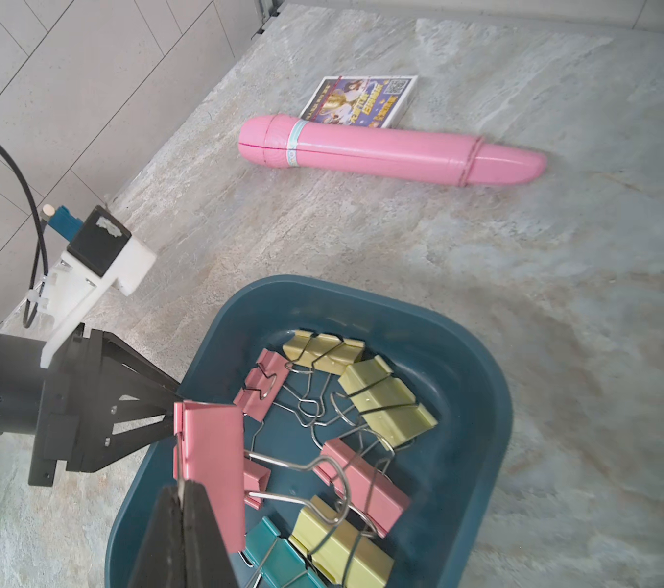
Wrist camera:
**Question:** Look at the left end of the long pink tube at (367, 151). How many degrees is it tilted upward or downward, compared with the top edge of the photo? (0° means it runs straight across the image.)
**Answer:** 7 deg upward

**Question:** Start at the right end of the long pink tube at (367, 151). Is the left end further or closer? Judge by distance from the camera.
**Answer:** further

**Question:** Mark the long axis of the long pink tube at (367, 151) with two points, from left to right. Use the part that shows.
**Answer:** (239, 134) and (542, 174)

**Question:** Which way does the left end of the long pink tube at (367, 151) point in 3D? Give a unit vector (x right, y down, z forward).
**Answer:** x=-0.90, y=-0.37, z=0.24

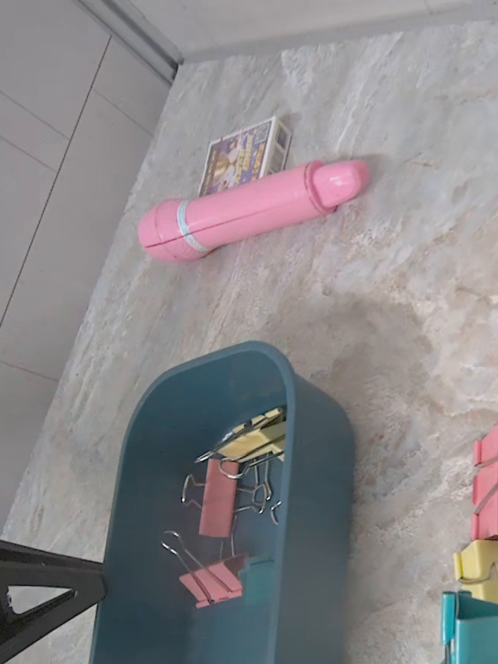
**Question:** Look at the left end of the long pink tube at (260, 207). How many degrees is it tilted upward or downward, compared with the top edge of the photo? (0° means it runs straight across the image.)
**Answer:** 18 deg downward

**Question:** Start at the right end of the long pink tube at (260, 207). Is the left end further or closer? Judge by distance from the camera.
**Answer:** further

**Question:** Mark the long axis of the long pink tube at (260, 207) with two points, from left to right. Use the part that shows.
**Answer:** (142, 245) and (369, 173)

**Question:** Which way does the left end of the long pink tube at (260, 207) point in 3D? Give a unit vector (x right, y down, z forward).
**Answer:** x=-0.66, y=0.14, z=0.74

